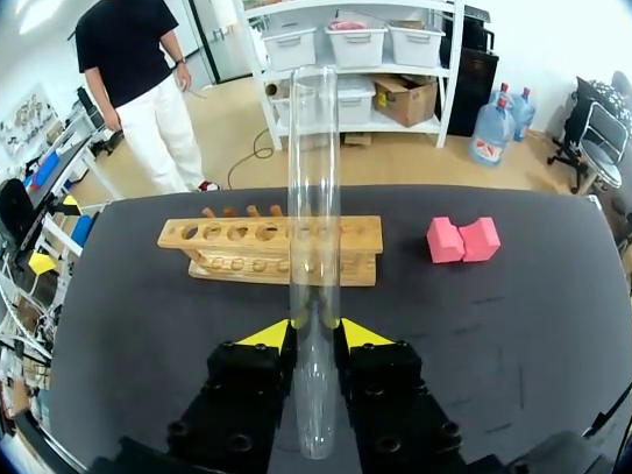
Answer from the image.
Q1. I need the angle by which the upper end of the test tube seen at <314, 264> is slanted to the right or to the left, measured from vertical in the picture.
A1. 1 degree left

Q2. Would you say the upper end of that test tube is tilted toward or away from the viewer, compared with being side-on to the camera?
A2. Toward

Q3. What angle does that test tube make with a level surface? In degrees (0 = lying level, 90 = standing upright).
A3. 37 degrees

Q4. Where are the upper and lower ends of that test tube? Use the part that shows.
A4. <313, 66> and <319, 459>

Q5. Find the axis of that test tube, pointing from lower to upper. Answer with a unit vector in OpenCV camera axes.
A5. (-0.01, -1.00, -0.08)

